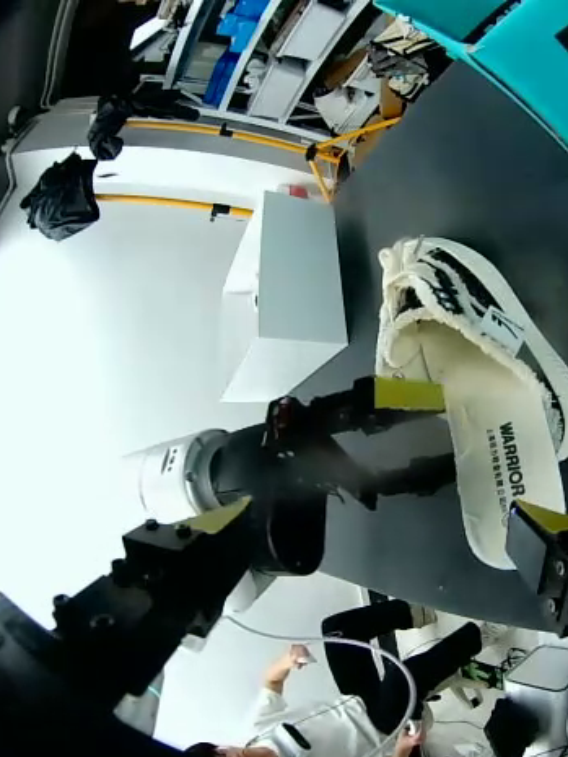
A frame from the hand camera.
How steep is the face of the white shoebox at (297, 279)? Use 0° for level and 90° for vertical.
88°.
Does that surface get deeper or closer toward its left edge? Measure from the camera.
Closer.
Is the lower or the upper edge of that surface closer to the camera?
The lower edge.
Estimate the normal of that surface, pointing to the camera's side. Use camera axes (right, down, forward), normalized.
[0.34, -0.29, -0.89]
